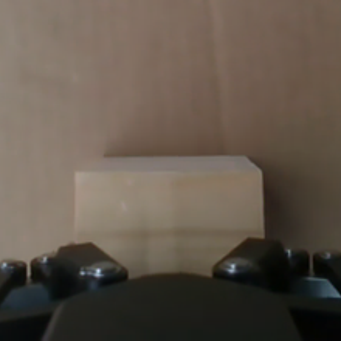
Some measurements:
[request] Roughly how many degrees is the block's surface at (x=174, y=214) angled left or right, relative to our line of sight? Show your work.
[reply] Normal (right, down, forward): (-0.06, -0.10, -0.99)
Result: left by 3 degrees
